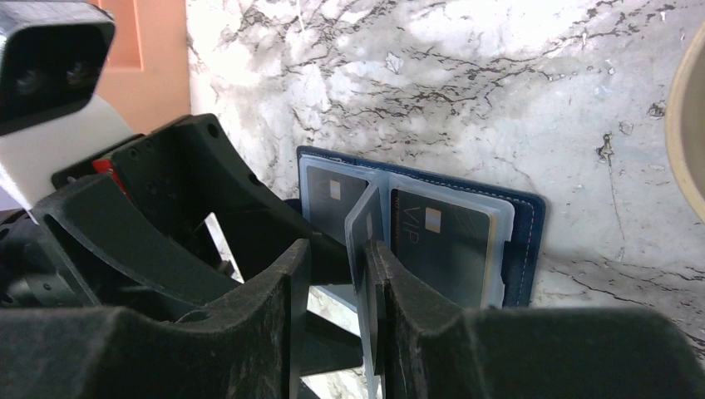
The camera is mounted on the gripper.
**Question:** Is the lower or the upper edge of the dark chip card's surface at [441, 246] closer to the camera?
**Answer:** the upper edge

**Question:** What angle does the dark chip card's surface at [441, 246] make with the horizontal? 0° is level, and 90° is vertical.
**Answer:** 1 deg

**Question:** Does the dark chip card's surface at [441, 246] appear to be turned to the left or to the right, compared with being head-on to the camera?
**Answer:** to the left

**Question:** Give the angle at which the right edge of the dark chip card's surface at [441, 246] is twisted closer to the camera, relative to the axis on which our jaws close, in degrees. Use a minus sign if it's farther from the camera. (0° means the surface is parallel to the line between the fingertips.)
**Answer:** 46

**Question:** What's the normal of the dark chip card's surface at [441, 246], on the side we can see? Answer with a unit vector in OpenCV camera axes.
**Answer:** x=-0.72, y=0.23, z=-0.66

